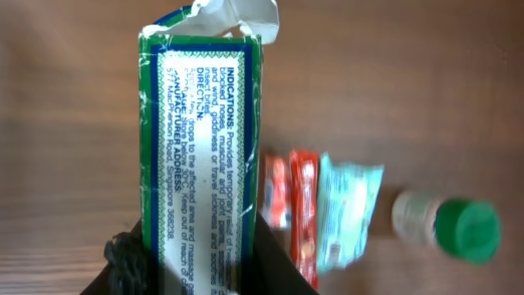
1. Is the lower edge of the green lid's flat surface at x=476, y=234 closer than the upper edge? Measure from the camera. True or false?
False
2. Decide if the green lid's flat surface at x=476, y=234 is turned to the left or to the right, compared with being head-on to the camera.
To the right
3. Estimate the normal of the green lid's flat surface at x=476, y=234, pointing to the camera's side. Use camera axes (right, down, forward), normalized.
[0.41, 0.08, -0.91]
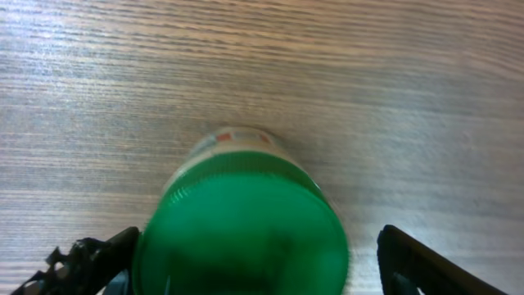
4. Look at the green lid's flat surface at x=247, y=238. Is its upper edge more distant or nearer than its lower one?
Nearer
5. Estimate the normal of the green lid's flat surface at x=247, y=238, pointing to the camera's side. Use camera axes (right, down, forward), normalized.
[0.10, 0.24, -0.96]
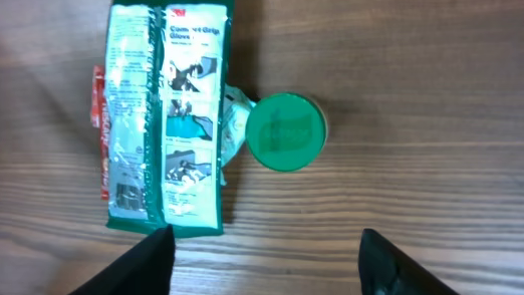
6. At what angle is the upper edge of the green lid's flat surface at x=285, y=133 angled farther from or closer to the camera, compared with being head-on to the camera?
Closer to the camera by 8 deg
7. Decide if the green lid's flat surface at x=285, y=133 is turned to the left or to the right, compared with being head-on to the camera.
To the left
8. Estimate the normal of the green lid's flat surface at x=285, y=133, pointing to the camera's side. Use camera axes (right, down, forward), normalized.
[-0.26, 0.17, -0.95]
